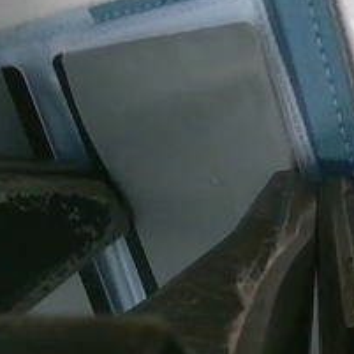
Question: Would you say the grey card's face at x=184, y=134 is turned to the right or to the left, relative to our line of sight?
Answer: Left.

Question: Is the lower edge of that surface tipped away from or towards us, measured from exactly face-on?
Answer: Away.

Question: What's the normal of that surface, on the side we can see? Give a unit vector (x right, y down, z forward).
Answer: x=-0.58, y=0.38, z=-0.72

